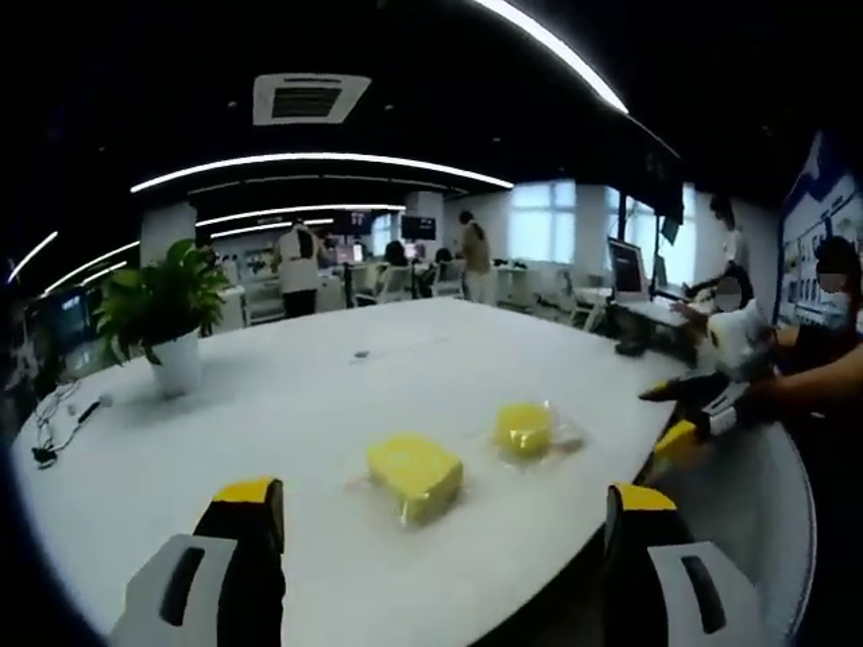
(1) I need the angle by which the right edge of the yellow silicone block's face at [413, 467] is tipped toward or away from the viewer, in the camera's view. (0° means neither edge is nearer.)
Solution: 4° toward.
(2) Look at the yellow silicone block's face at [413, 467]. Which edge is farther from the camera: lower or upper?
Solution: Upper.
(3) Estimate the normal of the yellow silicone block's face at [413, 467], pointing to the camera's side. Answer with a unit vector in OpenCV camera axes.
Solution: (0.00, -0.95, -0.31)
